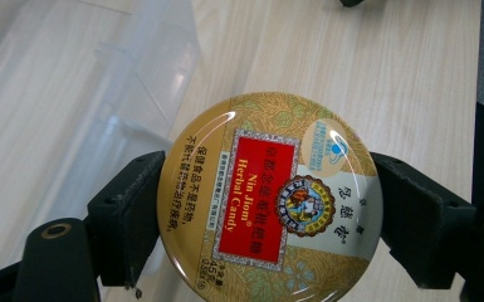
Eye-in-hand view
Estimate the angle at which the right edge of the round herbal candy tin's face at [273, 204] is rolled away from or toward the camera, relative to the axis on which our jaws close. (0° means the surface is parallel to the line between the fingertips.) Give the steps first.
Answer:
Normal (right, down, forward): (-0.04, -0.14, -0.99)
Line between the fingertips: (1.00, 0.00, 0.01)
Result: 3° toward
